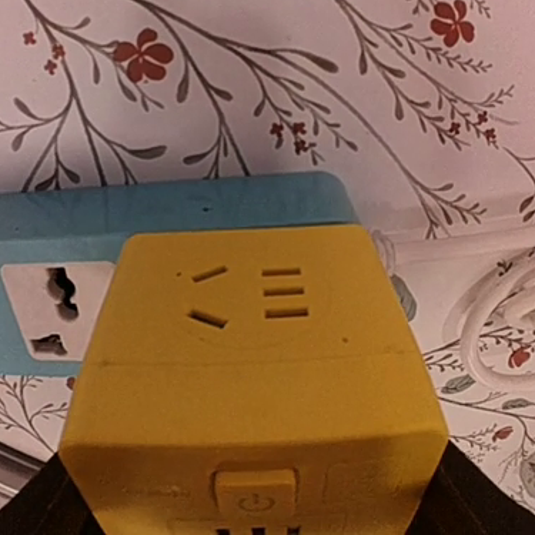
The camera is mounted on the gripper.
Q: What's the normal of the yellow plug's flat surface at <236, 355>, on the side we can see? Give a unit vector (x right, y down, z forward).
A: x=-0.02, y=-0.80, z=-0.60
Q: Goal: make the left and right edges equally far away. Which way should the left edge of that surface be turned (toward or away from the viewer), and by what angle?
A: turn it 5 degrees toward the viewer
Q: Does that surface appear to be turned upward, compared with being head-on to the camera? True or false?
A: true
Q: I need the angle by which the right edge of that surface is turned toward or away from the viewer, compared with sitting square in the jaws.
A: 1 degree toward the viewer
